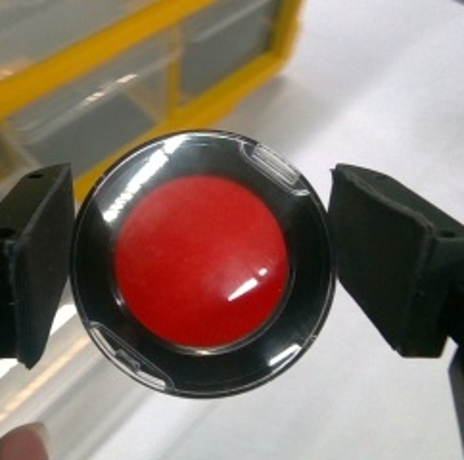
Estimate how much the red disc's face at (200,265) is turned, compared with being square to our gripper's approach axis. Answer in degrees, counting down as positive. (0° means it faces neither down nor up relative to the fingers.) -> -24
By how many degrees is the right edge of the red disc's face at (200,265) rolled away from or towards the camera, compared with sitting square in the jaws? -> away by 1 deg
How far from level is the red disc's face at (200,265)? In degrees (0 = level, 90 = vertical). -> 24 deg
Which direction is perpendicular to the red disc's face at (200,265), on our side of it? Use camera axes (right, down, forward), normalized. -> (0.15, -0.11, -0.98)
